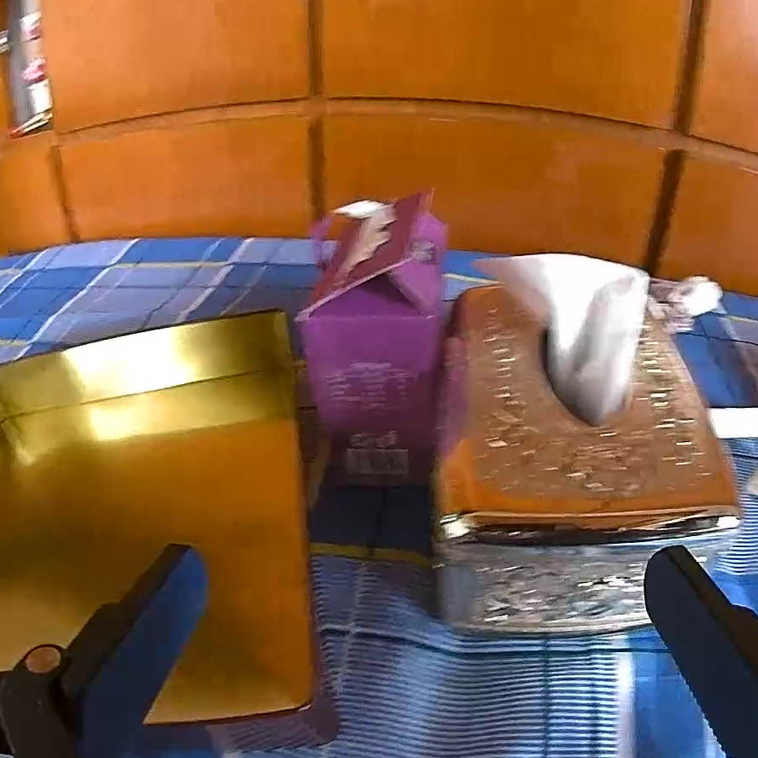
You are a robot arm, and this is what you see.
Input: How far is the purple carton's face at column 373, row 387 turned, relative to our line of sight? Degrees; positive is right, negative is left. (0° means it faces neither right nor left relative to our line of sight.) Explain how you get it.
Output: Normal (right, down, forward): (-0.10, 0.62, -0.78)
Result: -8
